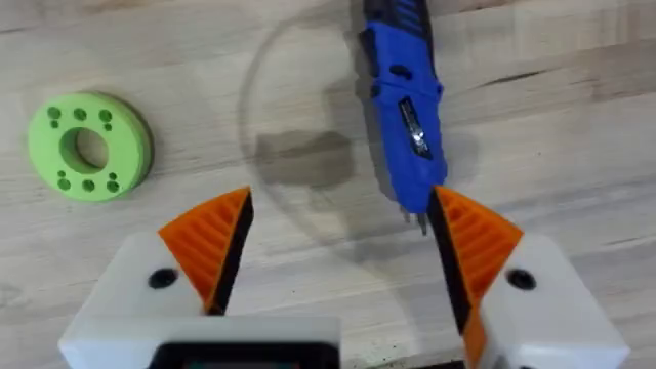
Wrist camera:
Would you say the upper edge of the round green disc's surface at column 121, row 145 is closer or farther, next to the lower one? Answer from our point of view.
closer
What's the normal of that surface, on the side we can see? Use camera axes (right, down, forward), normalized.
(0.02, 0.28, -0.96)
